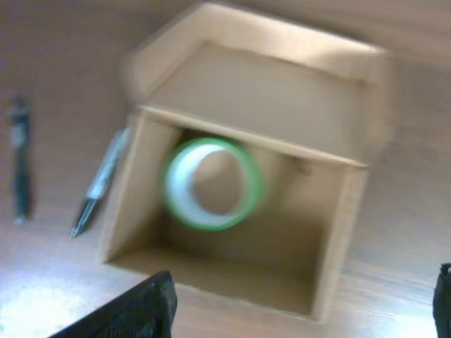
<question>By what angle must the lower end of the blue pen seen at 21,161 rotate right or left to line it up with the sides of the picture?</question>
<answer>Turn it left by 2°</answer>
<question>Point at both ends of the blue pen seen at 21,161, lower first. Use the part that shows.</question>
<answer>23,224 and 18,96</answer>
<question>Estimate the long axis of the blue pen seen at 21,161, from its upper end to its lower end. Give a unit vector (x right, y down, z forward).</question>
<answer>(0.02, 1.00, 0.01)</answer>
